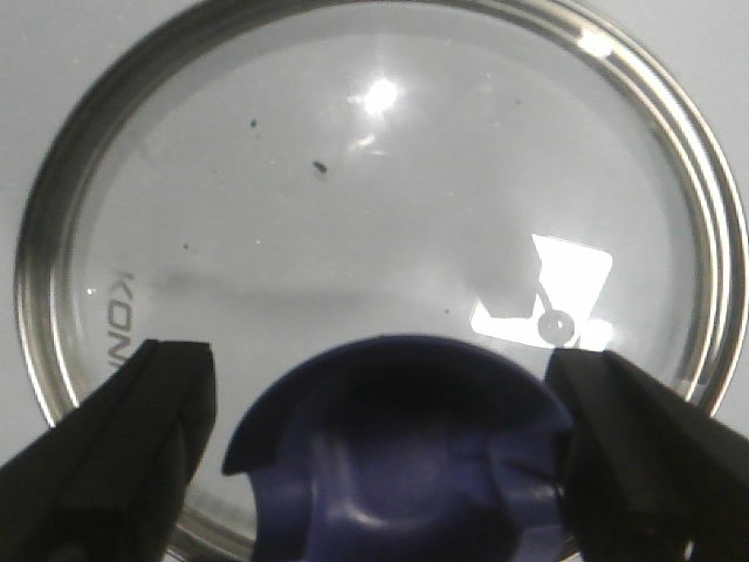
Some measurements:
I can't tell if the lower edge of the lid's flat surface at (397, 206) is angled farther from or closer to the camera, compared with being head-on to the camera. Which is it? farther
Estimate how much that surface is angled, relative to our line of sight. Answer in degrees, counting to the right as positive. 4
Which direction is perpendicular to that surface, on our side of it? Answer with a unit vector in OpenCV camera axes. (0.03, 0.40, -0.92)
